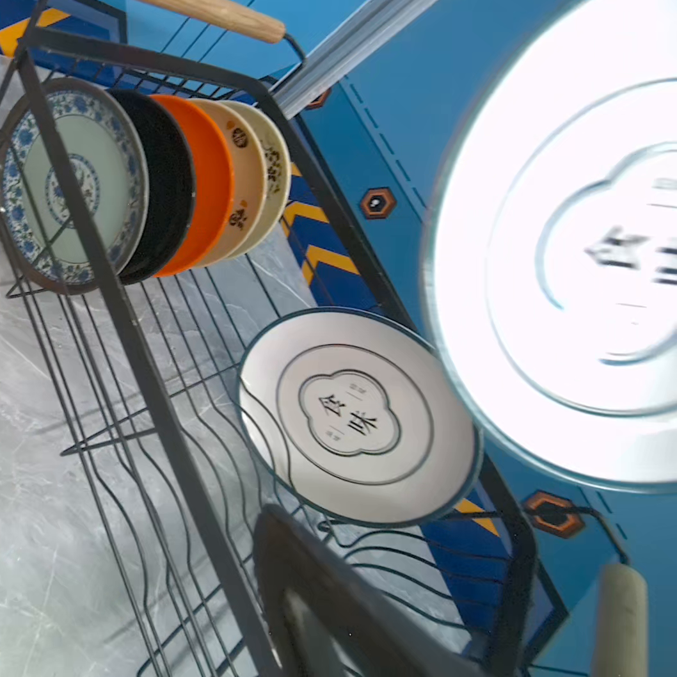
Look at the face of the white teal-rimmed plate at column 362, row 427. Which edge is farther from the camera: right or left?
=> Left
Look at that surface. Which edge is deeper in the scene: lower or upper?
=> Lower
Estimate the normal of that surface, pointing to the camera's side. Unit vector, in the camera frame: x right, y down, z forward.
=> x=-0.22, y=0.21, z=-0.95
